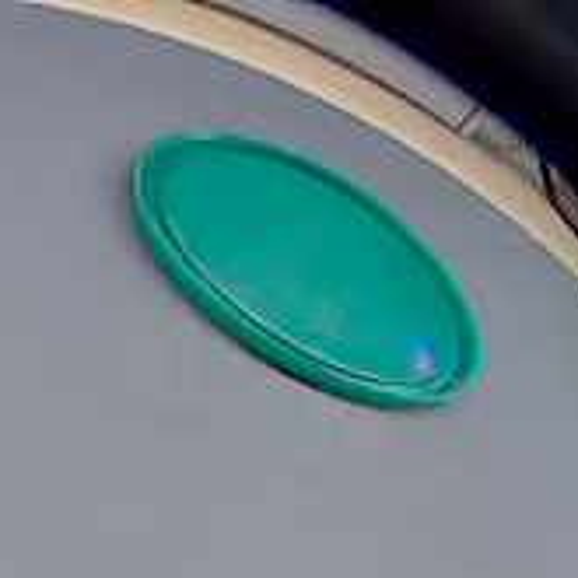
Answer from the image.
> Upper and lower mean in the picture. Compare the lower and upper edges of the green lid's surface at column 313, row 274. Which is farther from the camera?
upper
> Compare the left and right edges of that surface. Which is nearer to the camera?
left
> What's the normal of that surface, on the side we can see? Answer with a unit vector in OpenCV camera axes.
[0.38, -0.57, -0.73]
